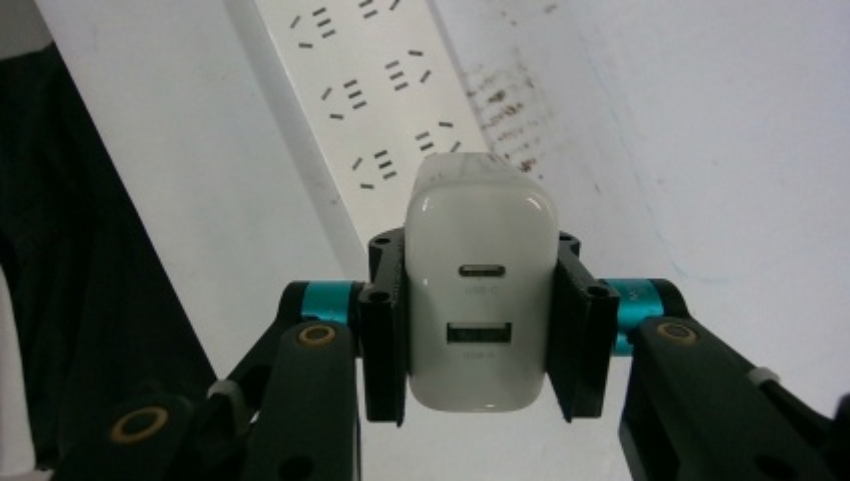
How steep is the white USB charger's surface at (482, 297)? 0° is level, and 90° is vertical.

11°.

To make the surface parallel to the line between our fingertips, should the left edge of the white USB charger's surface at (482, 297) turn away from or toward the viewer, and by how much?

Turn it 1° toward the viewer.

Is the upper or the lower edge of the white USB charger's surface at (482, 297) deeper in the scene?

Lower.

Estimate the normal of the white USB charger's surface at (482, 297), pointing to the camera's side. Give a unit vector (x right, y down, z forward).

x=0.00, y=0.28, z=-0.96

